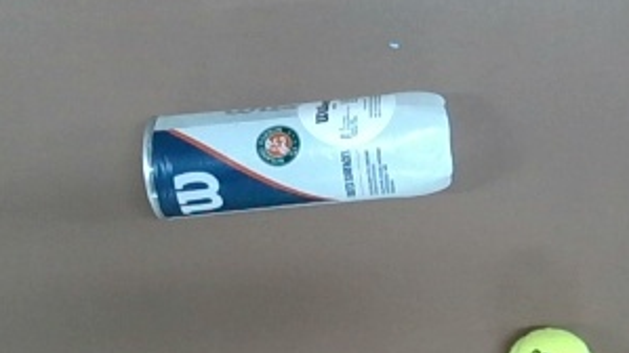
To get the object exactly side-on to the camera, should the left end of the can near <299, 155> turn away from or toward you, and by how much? turn it 4 deg toward me
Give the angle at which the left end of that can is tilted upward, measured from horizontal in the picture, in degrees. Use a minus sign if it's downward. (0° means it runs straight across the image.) -5
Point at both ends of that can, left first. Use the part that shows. <143, 169> and <451, 142>
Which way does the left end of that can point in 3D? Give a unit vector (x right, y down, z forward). [-0.99, 0.09, 0.06]
